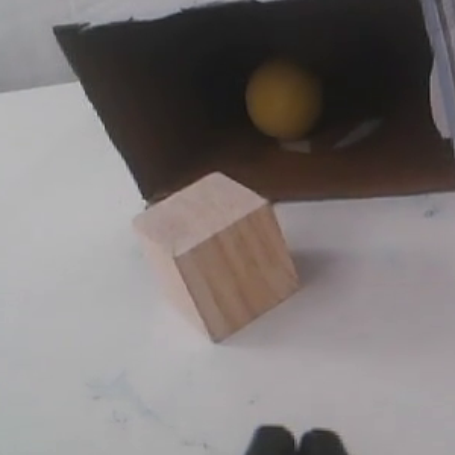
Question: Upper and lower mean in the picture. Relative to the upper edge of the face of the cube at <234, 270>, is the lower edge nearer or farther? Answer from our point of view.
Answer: farther

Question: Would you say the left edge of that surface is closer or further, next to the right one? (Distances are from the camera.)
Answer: closer

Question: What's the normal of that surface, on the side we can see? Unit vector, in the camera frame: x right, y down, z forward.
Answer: x=0.47, y=0.33, z=-0.82

